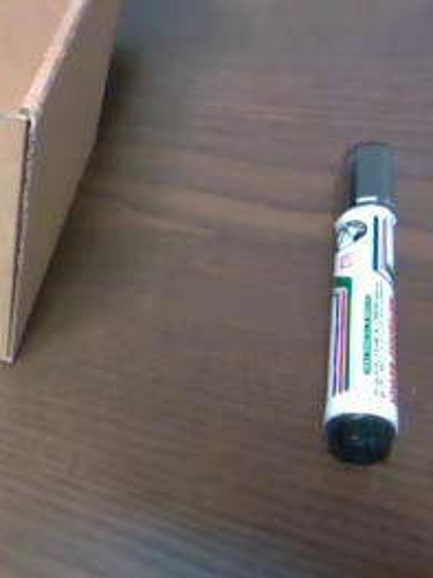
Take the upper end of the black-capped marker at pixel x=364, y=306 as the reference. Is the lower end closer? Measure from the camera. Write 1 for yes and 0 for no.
1
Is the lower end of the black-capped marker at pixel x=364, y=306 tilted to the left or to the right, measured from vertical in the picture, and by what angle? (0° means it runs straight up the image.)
left by 2°
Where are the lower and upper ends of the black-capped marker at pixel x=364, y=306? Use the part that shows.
x=358, y=463 and x=371, y=142
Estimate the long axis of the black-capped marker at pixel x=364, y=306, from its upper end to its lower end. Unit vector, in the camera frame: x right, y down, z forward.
(-0.08, 0.66, -0.75)
